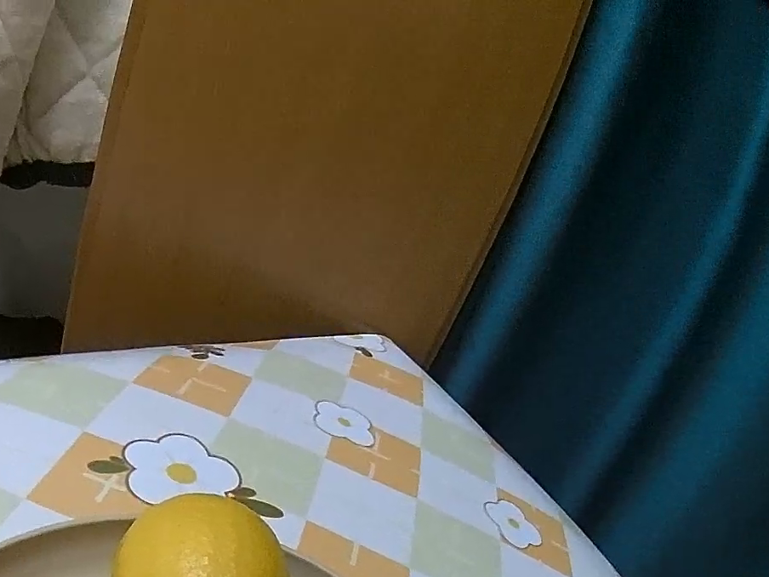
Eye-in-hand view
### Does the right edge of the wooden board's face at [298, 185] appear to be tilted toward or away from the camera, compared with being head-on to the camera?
away

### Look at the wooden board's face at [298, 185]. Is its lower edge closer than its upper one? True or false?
false

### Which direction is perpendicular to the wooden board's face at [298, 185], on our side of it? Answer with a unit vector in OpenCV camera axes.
[0.24, 0.40, -0.88]

